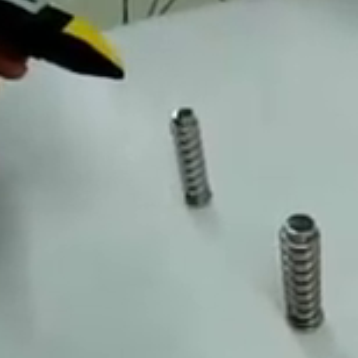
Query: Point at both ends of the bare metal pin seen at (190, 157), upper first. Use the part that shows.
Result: (182, 108) and (199, 206)
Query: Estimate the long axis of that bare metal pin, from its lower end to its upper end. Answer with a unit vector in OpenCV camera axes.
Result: x=-0.17, y=-0.79, z=-0.58
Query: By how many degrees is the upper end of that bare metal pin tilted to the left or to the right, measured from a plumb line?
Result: Right by 1°.
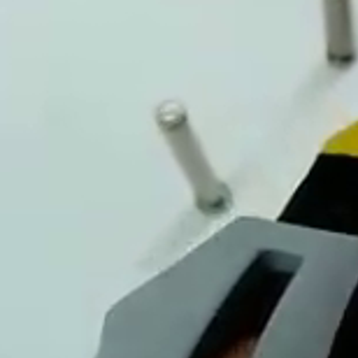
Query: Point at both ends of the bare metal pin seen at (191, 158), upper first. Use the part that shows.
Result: (164, 103) and (220, 211)
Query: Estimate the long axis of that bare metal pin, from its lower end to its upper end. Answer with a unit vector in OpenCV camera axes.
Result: x=-0.29, y=-0.53, z=-0.80
